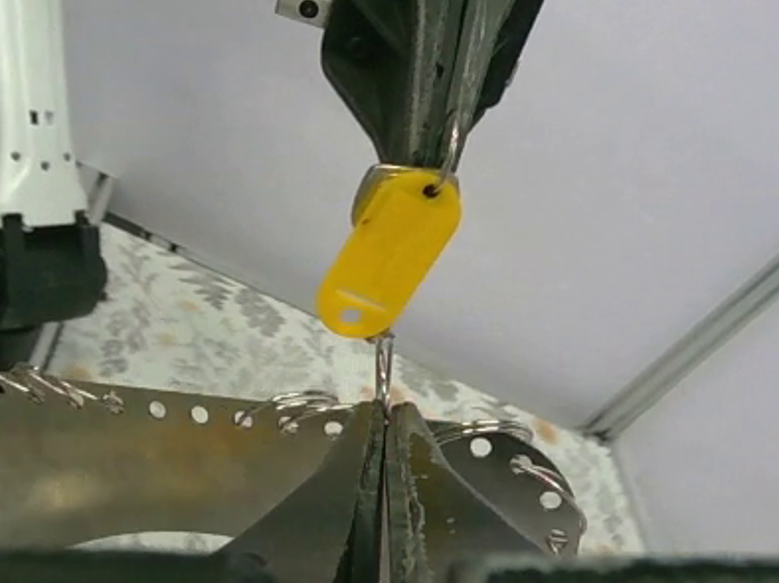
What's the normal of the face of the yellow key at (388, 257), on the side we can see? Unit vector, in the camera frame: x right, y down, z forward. x=0.11, y=0.43, z=-0.89
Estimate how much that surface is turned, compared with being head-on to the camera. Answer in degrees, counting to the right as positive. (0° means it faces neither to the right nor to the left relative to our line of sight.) 7
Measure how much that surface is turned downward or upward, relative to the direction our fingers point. 22° up
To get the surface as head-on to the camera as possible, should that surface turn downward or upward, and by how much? turn it 23° up
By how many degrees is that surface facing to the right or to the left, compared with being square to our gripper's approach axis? 7° right
